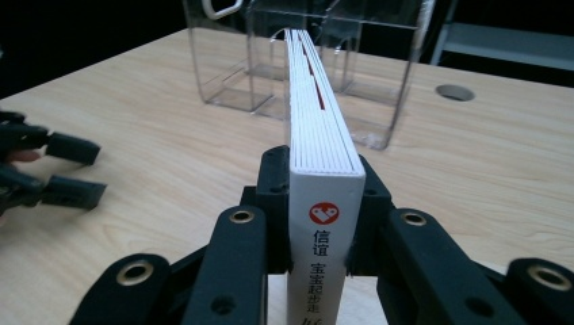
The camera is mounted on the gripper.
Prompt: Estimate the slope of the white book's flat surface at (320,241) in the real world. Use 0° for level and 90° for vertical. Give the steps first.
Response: Normal (right, down, forward): x=0.00, y=0.48, z=-0.88
Up: x=-0.02, y=-0.76, z=-0.64
Result: 79 degrees.

